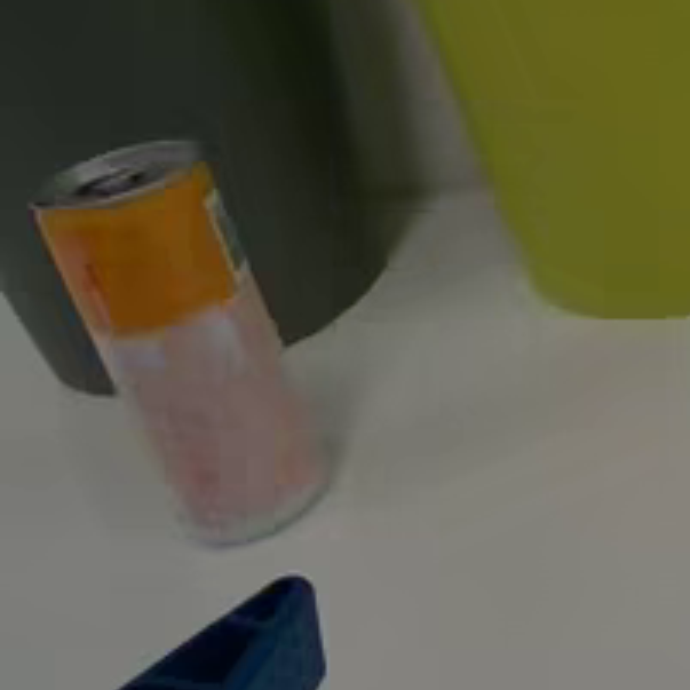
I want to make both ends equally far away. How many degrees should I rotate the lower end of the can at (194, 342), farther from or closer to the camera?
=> turn it 24° closer to the camera
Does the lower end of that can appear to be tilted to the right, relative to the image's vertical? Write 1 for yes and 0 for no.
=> 1
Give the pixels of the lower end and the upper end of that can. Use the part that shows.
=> (272, 530) and (115, 151)
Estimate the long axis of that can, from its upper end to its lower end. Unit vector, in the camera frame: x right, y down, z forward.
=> x=0.30, y=0.85, z=0.43
